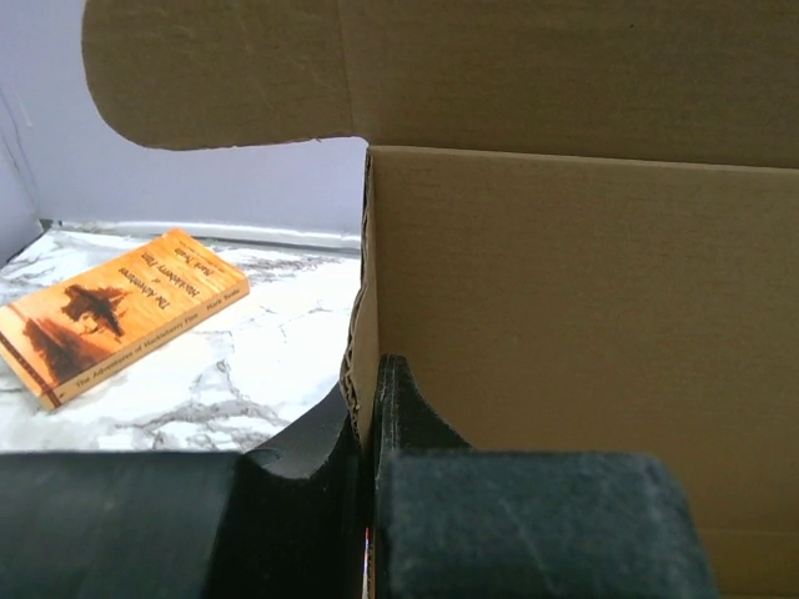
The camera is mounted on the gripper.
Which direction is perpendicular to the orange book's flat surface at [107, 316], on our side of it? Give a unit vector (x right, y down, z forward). (0.06, -0.75, -0.66)
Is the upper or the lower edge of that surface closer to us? lower
